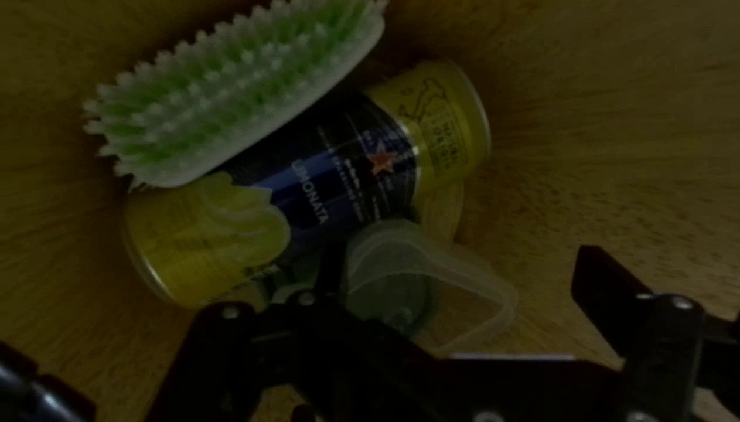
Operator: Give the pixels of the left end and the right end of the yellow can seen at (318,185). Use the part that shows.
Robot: (143,278) and (479,99)
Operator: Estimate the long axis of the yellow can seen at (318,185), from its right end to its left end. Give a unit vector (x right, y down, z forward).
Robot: (-0.88, 0.48, -0.07)
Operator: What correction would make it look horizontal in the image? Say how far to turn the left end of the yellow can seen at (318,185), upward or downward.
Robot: Turn it 28 degrees up
